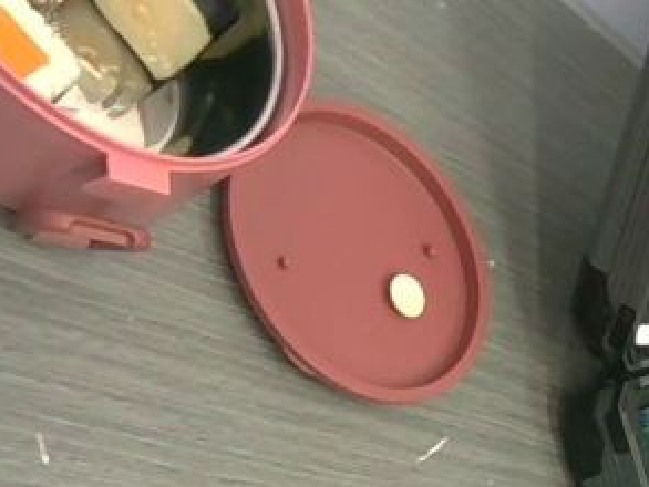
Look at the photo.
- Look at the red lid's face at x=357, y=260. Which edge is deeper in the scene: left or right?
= The right edge
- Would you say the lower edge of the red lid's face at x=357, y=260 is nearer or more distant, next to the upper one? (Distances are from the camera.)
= Nearer
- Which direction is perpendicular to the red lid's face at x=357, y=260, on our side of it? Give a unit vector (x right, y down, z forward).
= (0.57, -0.34, -0.74)
